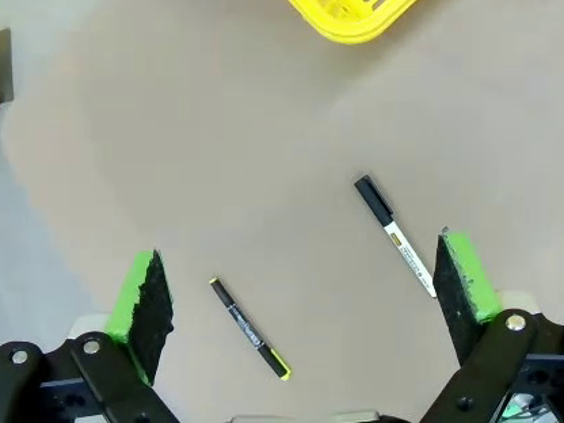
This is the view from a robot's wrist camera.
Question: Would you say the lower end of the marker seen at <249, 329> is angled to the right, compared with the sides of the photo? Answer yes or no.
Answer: yes

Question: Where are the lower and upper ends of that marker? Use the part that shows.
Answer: <288, 378> and <211, 279>

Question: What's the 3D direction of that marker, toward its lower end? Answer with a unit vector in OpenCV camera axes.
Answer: (0.59, 0.81, -0.01)

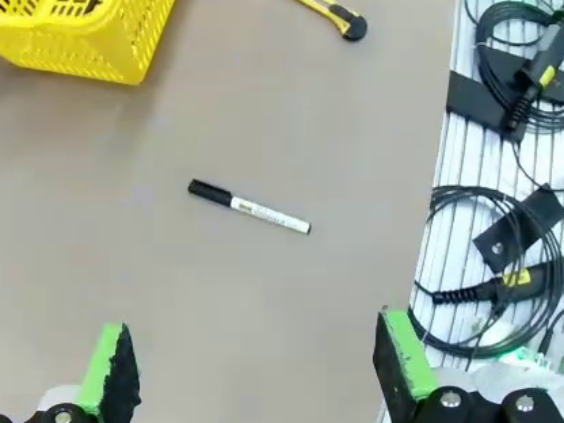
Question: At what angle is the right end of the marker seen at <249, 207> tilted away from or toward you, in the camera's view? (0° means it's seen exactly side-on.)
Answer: toward by 7°

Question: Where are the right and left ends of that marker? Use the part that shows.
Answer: <310, 230> and <188, 184>

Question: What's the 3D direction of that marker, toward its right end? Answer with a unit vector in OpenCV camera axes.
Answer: (0.94, 0.35, -0.05)

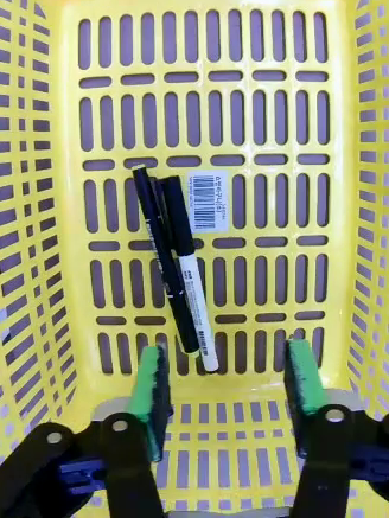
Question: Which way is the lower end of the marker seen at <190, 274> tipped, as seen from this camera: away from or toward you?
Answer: away

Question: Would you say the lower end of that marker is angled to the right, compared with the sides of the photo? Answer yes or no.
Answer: yes

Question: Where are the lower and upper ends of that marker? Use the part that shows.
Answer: <213, 371> and <168, 177>

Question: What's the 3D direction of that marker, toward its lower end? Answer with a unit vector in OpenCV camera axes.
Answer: (0.21, 0.95, 0.23)

